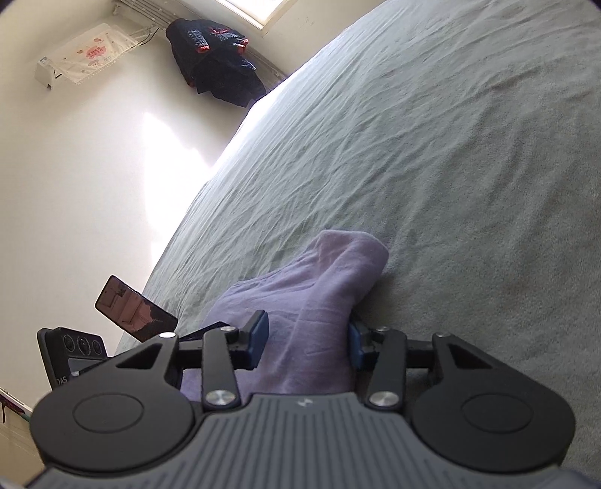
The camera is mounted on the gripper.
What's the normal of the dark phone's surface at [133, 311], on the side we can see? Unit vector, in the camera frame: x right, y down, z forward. (0.27, -0.30, -0.91)
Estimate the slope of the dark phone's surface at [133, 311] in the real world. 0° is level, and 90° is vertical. 68°.
